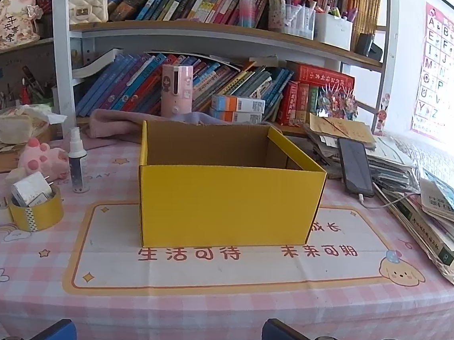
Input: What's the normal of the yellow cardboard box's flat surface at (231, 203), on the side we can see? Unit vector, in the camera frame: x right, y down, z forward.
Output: [0.21, 0.42, -0.88]
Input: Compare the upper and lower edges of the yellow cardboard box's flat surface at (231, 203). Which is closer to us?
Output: the upper edge
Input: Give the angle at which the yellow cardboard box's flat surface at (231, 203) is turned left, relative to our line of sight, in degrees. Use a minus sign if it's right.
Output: -15
